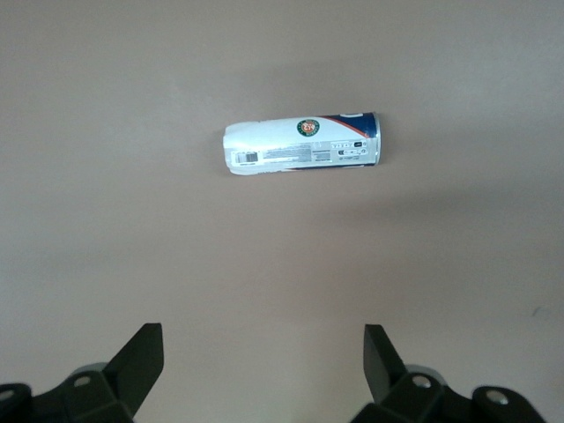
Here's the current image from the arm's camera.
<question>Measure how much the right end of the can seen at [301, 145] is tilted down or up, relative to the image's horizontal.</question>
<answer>Up by 5°</answer>
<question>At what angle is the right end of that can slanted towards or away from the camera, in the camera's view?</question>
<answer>Towards by 3°</answer>
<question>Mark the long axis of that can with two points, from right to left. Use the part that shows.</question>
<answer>[380, 138] and [224, 152]</answer>
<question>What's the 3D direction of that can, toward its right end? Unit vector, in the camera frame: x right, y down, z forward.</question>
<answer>(0.99, -0.07, -0.11)</answer>
